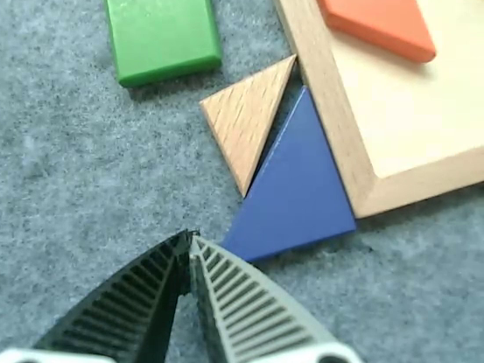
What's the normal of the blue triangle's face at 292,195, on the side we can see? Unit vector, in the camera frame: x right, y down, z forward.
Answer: (-0.01, -0.09, -1.00)
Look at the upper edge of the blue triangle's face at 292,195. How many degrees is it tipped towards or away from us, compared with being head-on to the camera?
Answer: 3° away
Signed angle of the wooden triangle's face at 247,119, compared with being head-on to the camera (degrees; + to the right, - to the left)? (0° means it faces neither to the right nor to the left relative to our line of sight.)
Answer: 0
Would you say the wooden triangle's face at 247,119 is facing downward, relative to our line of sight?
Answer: No
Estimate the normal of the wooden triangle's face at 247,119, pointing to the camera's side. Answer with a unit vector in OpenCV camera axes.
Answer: (-0.01, -0.10, -0.99)
